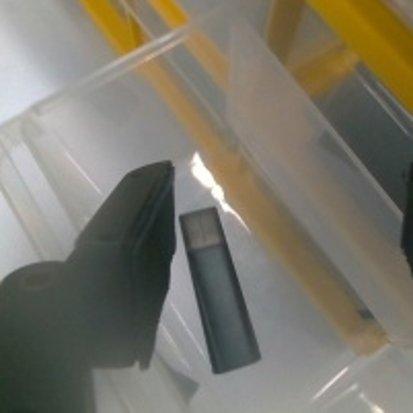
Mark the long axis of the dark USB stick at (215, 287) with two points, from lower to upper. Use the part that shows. (235, 369) and (196, 210)
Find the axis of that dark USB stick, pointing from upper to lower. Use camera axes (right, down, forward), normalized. (0.24, 0.95, -0.22)
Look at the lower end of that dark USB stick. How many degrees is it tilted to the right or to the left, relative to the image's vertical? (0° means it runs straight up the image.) 14 degrees right.
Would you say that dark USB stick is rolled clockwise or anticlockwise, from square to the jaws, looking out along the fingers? Anticlockwise.
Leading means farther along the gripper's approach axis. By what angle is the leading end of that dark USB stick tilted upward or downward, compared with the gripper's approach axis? 55 degrees up.
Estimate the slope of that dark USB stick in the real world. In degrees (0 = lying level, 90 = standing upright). 3 degrees.
